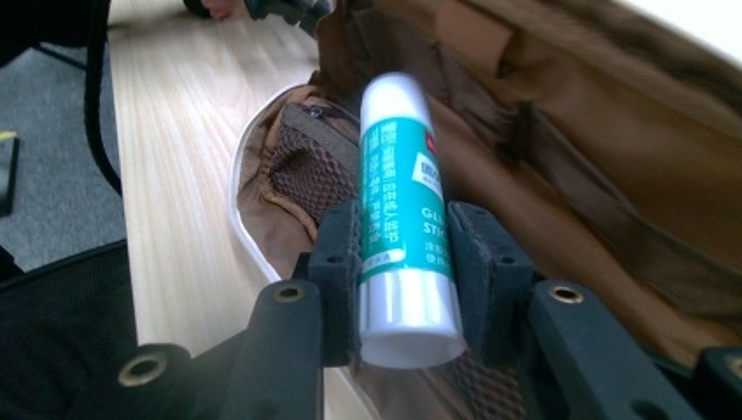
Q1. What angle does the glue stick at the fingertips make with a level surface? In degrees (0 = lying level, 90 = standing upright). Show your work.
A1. Ends: upper x=397, y=73; lower x=407, y=368
Axis, lower to upper (right, down, forward): [0.02, -0.82, 0.57]
Up: [-0.03, -0.54, -0.84]
Result: 2°.

